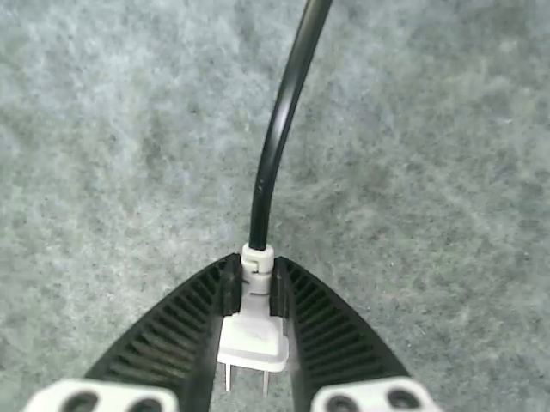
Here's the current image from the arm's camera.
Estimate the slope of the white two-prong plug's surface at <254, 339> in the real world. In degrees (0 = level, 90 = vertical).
9°
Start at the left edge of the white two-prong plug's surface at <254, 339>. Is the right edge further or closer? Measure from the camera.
closer
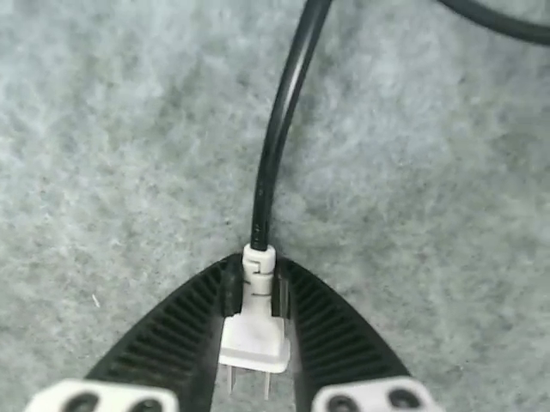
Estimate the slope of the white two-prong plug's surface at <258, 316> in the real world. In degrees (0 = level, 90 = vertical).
7°
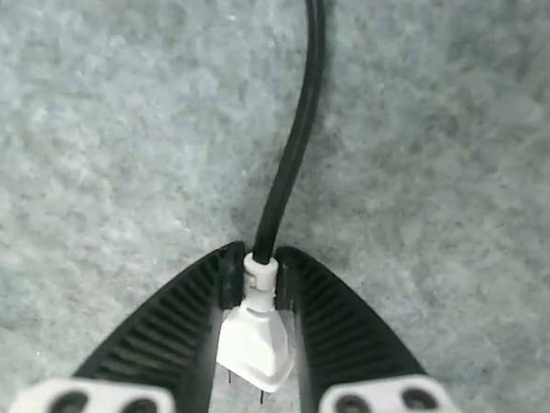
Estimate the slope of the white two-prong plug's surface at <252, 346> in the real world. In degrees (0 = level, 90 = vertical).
12°
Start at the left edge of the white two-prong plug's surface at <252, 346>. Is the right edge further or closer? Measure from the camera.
closer
